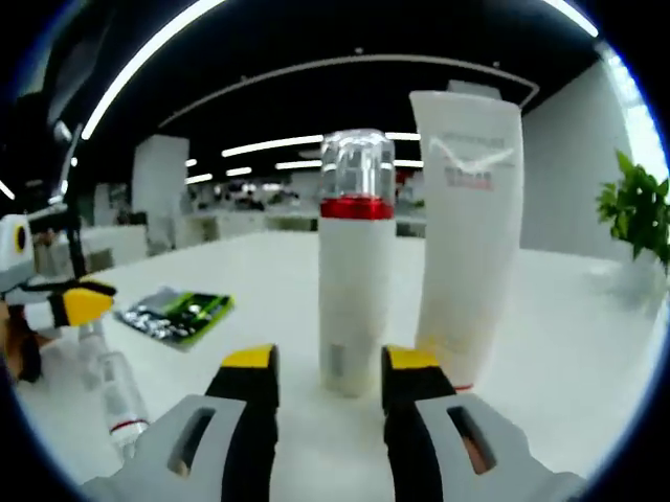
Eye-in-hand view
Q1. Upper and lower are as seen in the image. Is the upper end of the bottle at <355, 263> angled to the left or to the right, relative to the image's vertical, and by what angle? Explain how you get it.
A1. Ends: upper <359, 129>; lower <346, 395>
Result: right by 3 degrees

